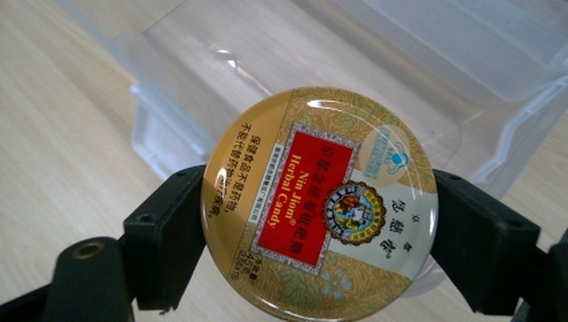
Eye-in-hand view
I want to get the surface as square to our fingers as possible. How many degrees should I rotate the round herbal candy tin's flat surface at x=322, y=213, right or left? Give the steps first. Normal (right, down, forward): [-0.06, -0.16, -0.99]
Fingers: [-0.01, -0.31, 0.95]
Result: turn it right by 4°
